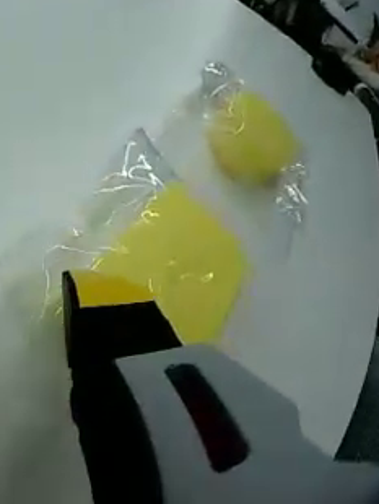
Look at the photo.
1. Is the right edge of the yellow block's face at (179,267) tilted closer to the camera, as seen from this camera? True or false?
False
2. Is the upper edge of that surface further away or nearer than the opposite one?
Further away
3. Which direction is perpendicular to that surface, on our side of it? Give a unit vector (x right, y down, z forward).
[0.55, -0.39, -0.74]
